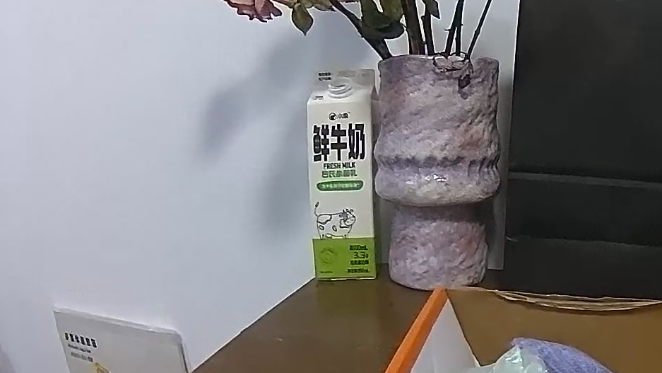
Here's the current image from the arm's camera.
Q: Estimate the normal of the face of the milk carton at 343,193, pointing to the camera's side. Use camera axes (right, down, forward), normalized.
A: (-0.22, 0.14, -0.96)
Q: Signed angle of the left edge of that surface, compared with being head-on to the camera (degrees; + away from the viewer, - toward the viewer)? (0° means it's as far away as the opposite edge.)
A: 12
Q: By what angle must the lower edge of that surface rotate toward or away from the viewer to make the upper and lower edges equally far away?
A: Turn it toward the viewer by 9 degrees.
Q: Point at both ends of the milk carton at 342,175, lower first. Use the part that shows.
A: 350,280 and 338,71
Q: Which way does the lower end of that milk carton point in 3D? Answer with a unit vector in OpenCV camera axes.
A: (0.08, 0.99, 0.11)
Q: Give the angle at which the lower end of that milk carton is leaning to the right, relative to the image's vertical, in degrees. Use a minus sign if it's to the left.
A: 3
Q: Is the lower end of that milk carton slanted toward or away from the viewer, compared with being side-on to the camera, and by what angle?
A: Away by 6 degrees.
